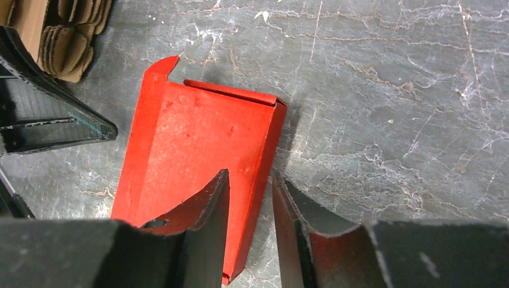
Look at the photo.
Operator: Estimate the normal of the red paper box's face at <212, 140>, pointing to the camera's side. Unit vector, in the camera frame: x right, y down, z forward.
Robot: (-0.37, -0.03, -0.93)
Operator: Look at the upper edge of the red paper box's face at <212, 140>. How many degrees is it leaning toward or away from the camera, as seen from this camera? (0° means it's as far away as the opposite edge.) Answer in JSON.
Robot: {"direction": "away", "degrees": 3}
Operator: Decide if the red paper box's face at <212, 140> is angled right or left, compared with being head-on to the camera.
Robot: left
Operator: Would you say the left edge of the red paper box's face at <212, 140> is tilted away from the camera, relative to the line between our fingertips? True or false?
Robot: true
